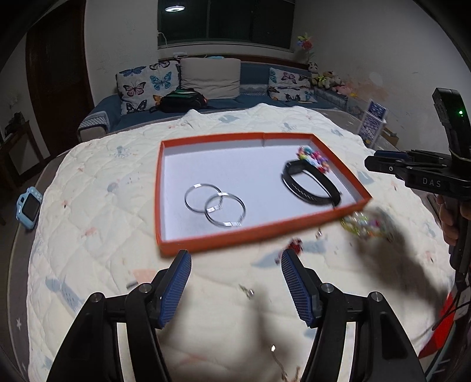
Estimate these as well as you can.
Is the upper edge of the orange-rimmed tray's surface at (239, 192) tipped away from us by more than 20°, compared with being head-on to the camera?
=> yes
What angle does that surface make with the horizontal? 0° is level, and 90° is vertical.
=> 1°
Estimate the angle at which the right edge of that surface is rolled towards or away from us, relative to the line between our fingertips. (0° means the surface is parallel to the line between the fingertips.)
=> 4° away
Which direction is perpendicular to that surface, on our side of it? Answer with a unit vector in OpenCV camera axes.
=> [0.08, -0.69, -0.72]
